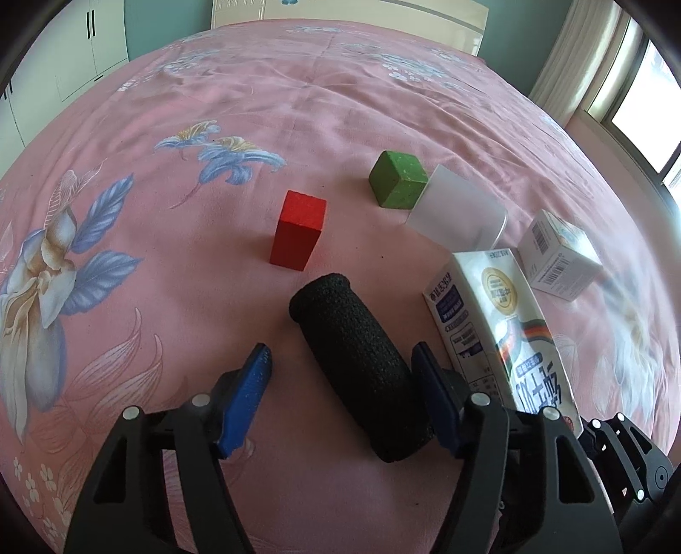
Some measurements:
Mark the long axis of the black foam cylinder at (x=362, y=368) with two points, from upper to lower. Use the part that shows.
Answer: (x=313, y=280) and (x=414, y=453)
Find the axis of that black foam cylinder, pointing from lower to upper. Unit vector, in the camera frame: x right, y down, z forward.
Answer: [-0.48, -0.80, 0.36]
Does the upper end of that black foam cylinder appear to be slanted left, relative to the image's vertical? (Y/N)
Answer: Y
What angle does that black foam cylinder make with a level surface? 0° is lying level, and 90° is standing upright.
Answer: 1°
